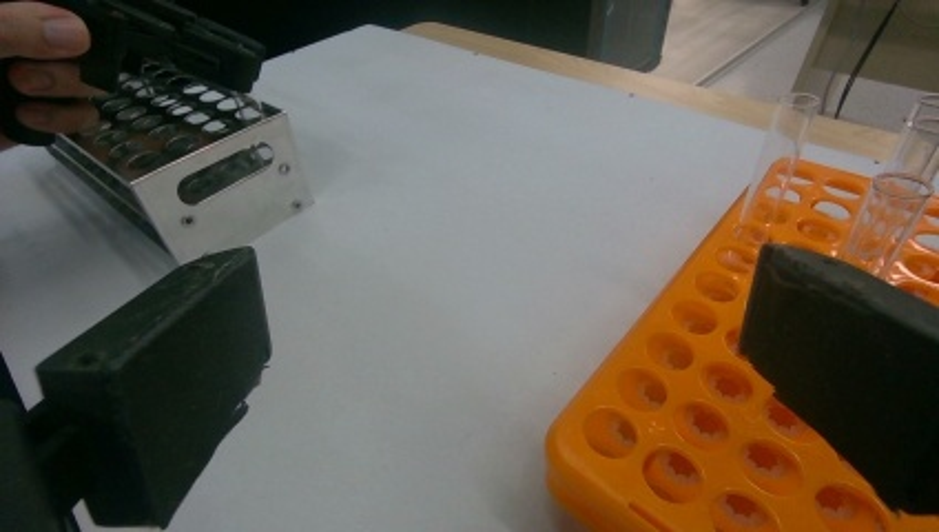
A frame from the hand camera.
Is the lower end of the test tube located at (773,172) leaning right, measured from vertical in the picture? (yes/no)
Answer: no
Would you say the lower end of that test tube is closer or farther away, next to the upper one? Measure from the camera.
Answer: farther away
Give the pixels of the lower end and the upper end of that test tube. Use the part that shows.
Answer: (748,243) and (801,94)
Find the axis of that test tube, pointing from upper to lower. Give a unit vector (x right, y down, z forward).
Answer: (0.15, 0.69, 0.71)
